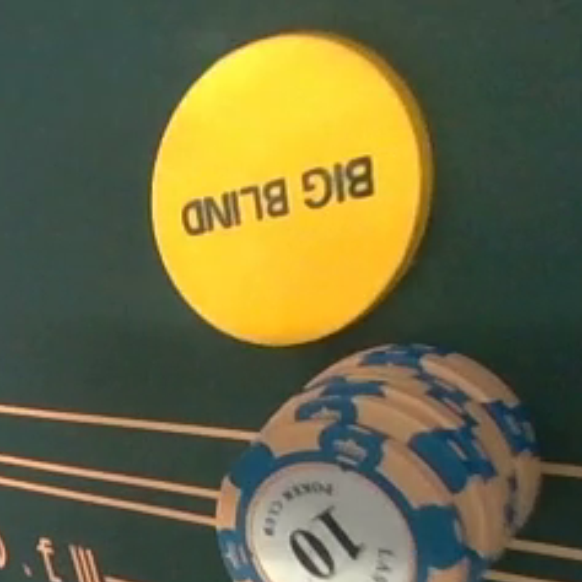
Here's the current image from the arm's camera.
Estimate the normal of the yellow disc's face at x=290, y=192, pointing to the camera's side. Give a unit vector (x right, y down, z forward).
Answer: [-0.53, 0.17, -0.83]
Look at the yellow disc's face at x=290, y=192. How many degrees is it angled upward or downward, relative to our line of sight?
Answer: 7 degrees downward
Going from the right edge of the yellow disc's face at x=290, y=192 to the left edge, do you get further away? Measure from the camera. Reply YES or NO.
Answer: YES
